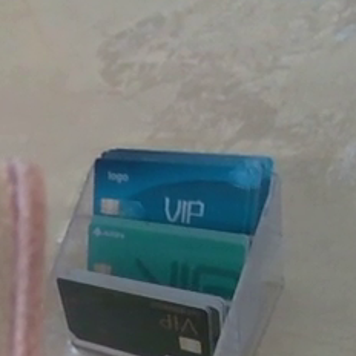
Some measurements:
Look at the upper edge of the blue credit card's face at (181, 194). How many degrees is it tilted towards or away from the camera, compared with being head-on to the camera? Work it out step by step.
Normal (right, down, forward): (-0.40, 0.07, -0.91)
Result: towards by 6°
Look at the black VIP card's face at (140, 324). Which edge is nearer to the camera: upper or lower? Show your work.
Normal (right, down, forward): (-0.39, 0.42, -0.82)
Result: upper
